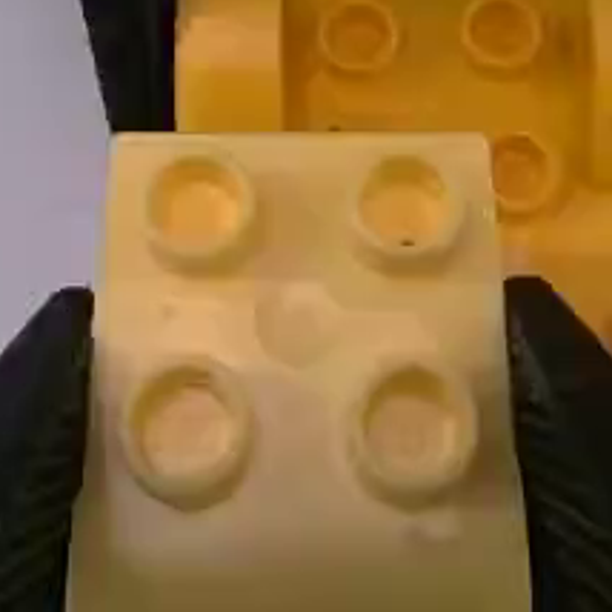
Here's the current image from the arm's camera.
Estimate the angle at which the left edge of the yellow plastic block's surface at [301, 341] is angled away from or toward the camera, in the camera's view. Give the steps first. Normal (right, down, forward): [0.00, -0.28, -0.96]
Result: 0 degrees
